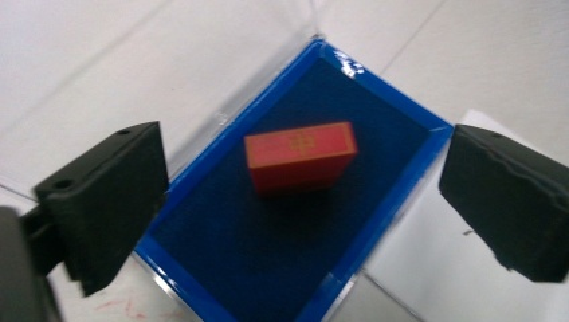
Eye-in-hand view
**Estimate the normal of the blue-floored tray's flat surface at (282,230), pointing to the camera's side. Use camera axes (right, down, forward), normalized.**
x=0.01, y=-0.34, z=-0.94

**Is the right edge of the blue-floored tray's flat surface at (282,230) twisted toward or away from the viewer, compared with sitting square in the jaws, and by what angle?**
1° away

